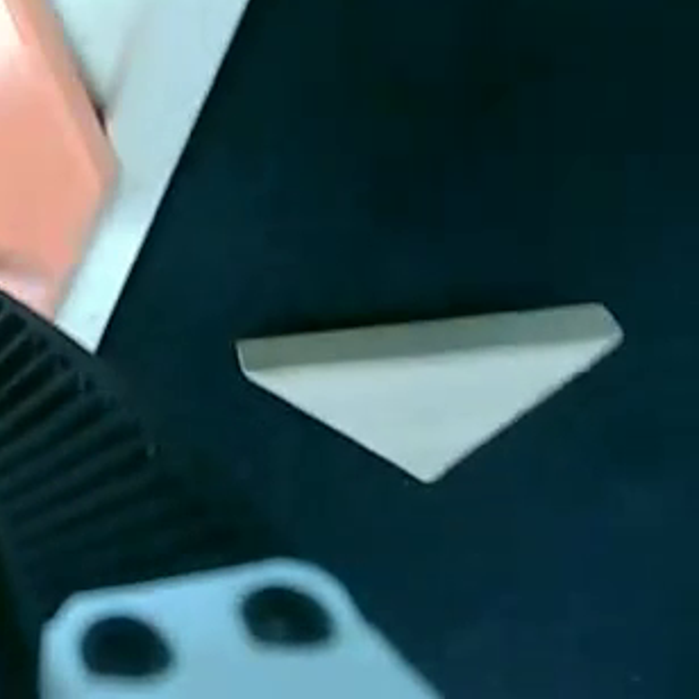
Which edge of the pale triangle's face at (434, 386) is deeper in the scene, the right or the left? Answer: right
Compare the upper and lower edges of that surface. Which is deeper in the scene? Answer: lower
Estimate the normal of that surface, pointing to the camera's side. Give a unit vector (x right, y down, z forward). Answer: (0.22, 0.73, -0.64)
